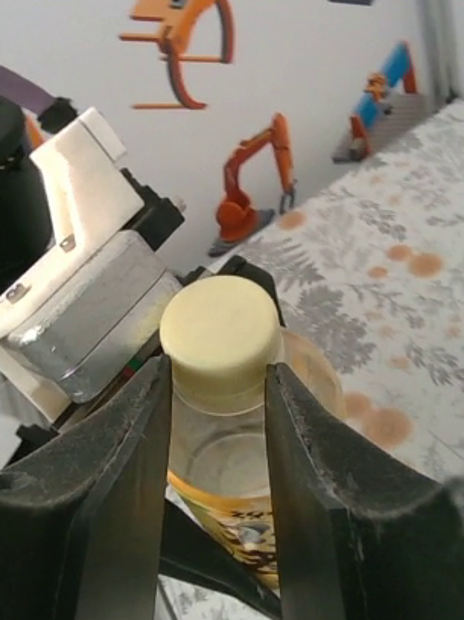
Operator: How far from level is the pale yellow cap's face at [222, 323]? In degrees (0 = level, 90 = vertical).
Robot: 16 deg
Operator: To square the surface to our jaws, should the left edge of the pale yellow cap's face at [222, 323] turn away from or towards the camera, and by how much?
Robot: turn it 7 deg towards the camera
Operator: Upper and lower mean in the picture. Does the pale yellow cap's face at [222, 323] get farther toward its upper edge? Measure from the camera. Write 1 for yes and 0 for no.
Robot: 1
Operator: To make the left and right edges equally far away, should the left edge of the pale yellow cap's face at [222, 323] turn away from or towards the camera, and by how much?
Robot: turn it 9 deg towards the camera
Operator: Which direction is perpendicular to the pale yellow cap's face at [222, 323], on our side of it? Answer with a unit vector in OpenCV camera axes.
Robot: (-0.12, -0.57, -0.82)
